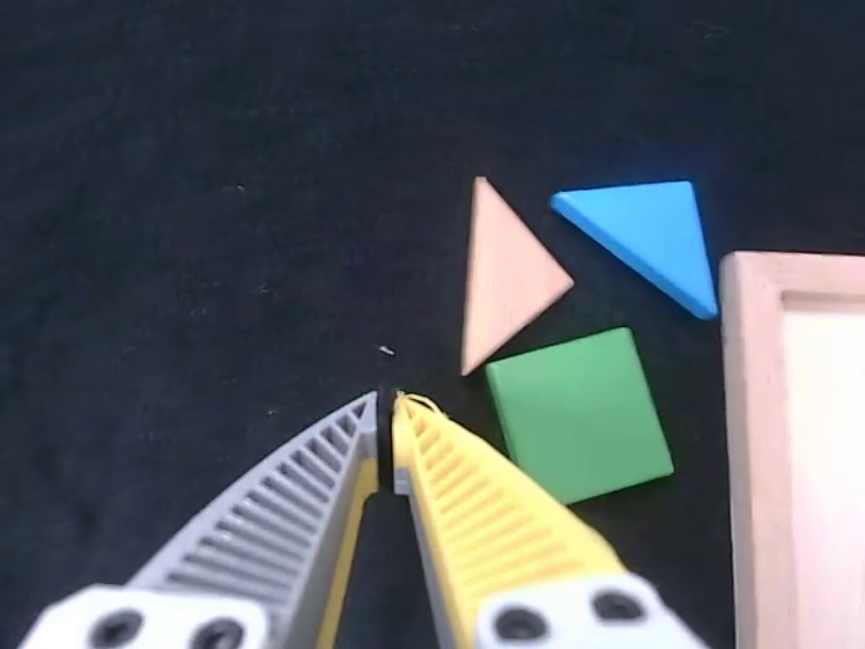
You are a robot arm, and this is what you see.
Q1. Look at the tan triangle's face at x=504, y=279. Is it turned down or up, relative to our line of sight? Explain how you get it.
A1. Normal (right, down, forward): [0.05, -0.12, -0.99]
Result: Up

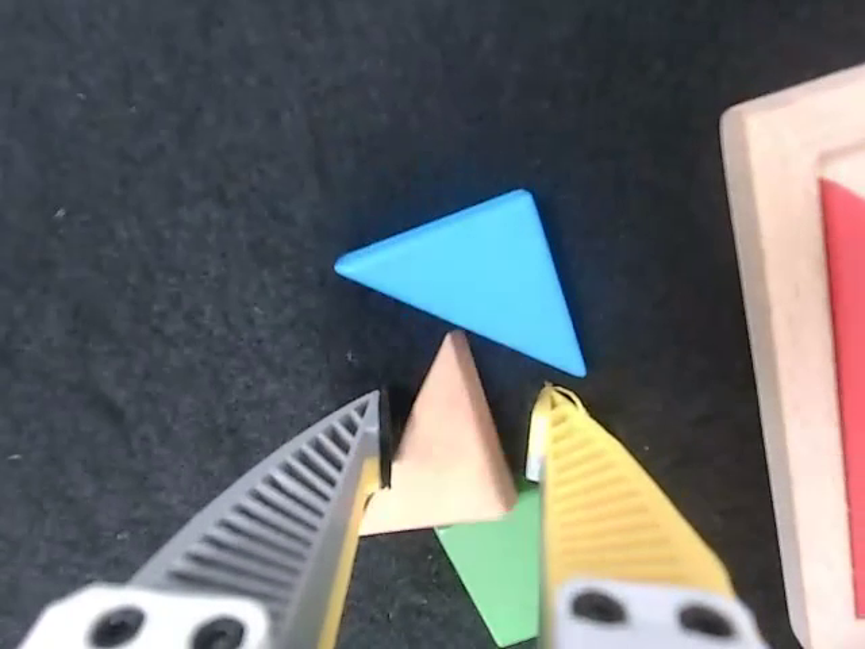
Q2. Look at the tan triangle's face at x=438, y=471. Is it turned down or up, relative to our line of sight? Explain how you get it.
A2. Normal (right, down, forward): [-0.16, 0.23, -0.96]
Result: Down

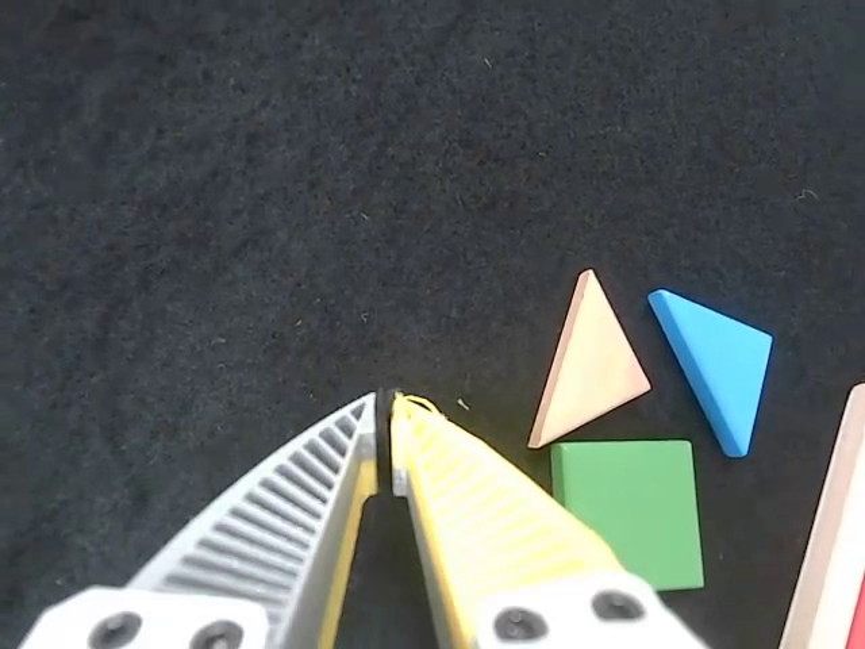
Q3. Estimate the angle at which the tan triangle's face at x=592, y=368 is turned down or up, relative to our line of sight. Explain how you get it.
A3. Normal (right, down, forward): [0.16, -0.16, -0.97]
Result: Up by 6 deg

